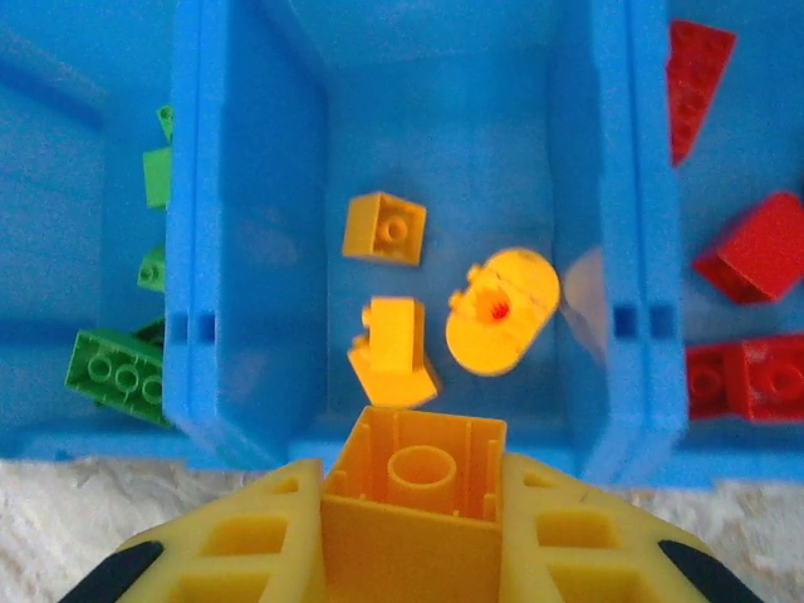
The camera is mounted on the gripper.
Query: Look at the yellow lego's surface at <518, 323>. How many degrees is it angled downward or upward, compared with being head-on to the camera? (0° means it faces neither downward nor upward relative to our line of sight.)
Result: up by 2°
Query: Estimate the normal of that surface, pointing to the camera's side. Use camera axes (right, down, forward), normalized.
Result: [-0.22, -0.08, -0.97]
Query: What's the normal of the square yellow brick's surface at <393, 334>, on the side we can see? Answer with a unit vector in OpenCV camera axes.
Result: [-0.21, 0.15, -0.97]
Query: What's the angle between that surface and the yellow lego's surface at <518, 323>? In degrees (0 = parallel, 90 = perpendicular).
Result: 13°
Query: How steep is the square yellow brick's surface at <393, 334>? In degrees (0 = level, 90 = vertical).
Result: 11°
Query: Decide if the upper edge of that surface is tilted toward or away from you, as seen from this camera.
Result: toward
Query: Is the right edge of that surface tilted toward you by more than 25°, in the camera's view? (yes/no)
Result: no
